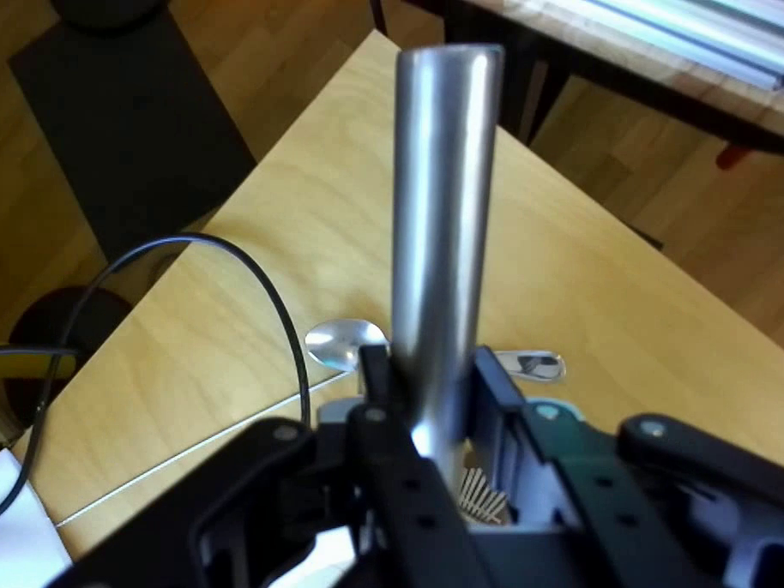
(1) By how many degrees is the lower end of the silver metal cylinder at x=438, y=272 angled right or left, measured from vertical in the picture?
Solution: Left by 2°
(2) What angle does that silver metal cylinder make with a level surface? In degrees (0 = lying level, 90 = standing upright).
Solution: 27°
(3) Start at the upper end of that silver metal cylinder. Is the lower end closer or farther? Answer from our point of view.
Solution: Farther
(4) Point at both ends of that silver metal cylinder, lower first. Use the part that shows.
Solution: x=429, y=489 and x=448, y=45
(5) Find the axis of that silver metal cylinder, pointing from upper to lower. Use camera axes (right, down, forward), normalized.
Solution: (-0.01, 0.93, 0.36)
